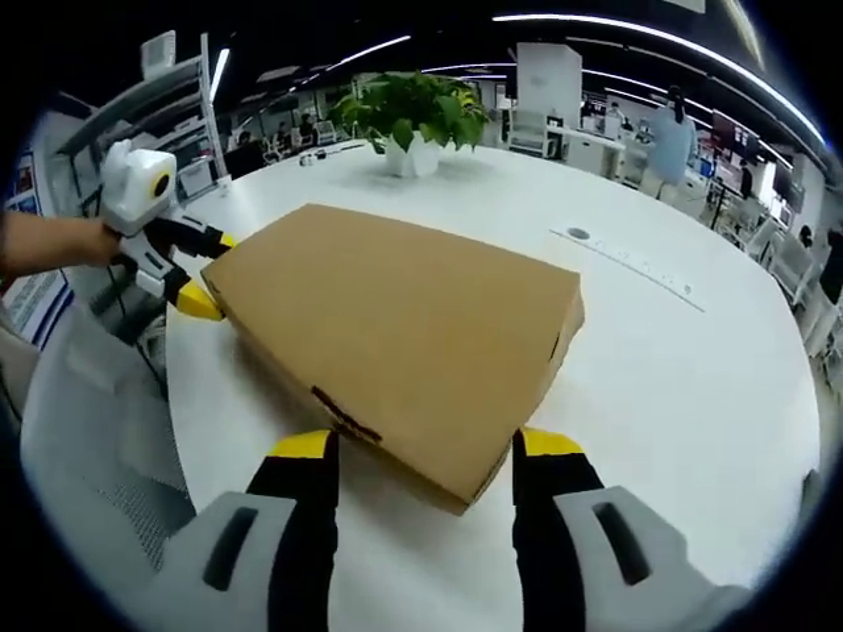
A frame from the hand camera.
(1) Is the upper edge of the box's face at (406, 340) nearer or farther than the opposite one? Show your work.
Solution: Normal (right, down, forward): (-0.09, -0.70, -0.71)
Result: farther
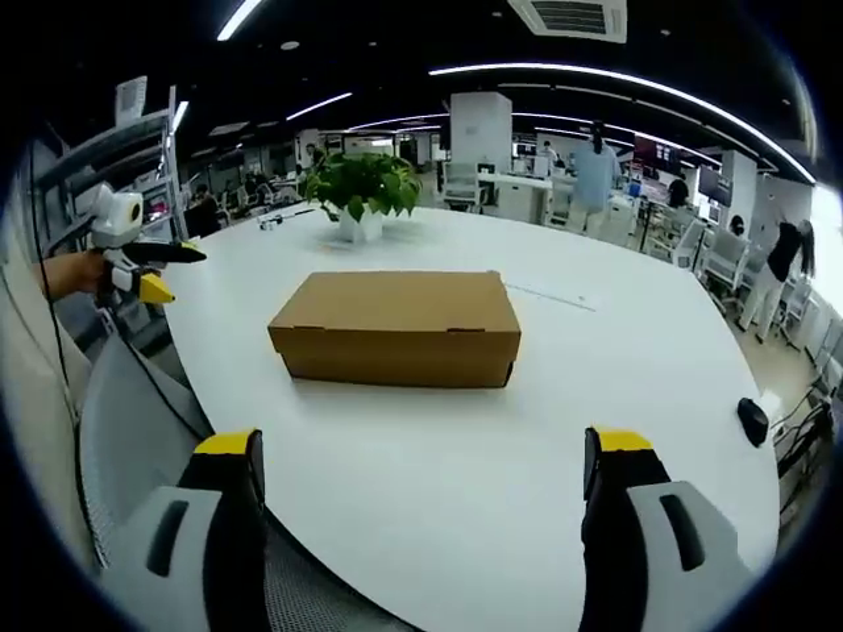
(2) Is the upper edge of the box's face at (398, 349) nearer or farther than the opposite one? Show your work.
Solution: Normal (right, down, forward): (-0.07, 0.58, -0.81)
Result: nearer
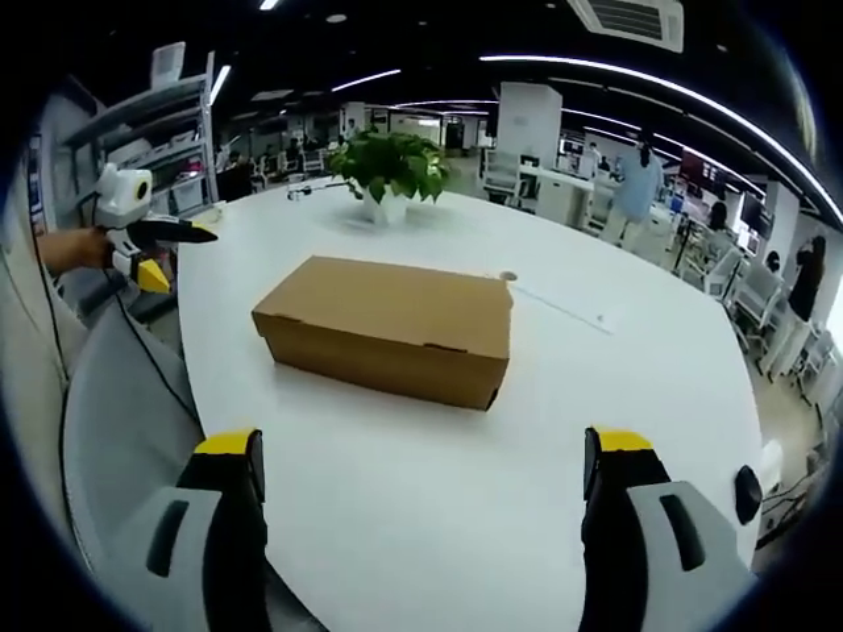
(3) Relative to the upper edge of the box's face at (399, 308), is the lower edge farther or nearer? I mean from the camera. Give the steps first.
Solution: Normal (right, down, forward): (0.02, -0.80, -0.60)
Result: nearer
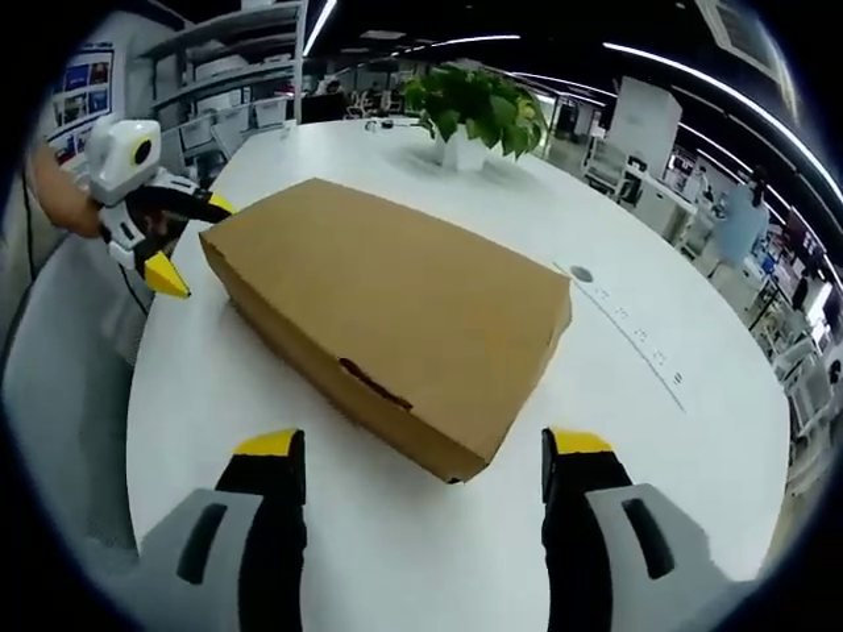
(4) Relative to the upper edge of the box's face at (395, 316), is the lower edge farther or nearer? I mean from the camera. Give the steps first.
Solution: Normal (right, down, forward): (0.08, -0.68, -0.73)
Result: nearer
